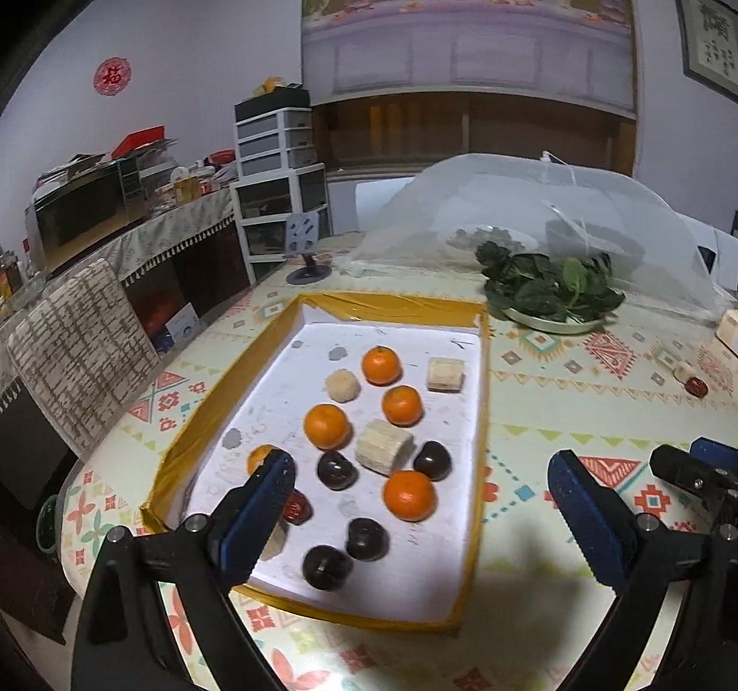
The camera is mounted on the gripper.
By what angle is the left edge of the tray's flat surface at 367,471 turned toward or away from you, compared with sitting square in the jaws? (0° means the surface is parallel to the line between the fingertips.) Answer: 2 degrees away
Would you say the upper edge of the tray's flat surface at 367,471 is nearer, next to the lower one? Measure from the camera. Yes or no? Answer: No
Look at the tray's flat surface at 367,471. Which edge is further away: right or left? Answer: Left
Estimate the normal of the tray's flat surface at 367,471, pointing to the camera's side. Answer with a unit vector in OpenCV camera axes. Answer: (-0.11, -0.81, -0.58)
